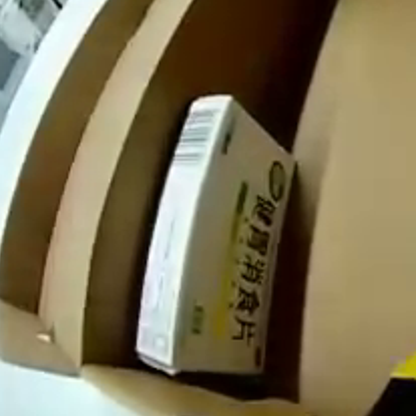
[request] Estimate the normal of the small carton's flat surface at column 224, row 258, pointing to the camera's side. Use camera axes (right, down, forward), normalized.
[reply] (0.69, 0.01, -0.72)
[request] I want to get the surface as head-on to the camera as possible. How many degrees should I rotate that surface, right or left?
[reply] Turn it left by 46°.
